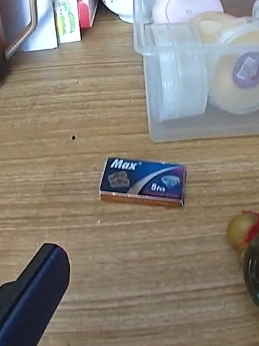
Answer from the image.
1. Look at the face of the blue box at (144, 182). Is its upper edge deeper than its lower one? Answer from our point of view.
Yes.
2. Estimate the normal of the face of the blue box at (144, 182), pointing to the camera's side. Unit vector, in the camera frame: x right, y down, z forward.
(-0.05, -0.62, -0.78)
